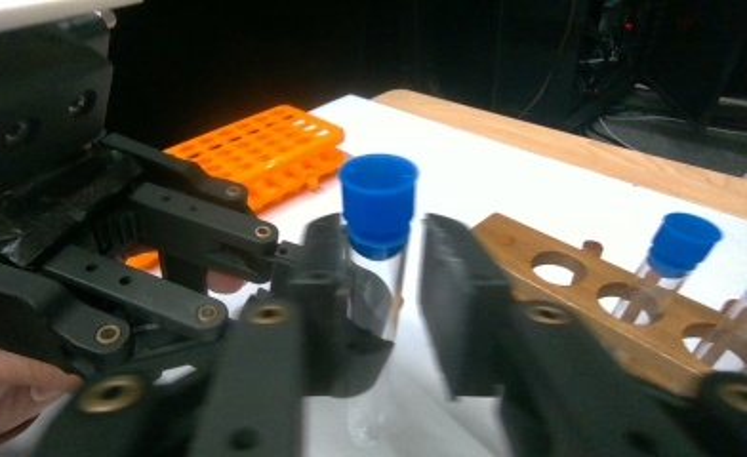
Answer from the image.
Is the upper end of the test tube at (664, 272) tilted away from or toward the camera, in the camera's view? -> Toward the camera.
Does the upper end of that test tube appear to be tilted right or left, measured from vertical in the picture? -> Right.
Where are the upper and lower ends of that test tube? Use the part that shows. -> (697, 216) and (632, 324)
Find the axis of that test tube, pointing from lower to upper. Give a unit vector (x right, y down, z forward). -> [-0.04, -0.76, -0.65]
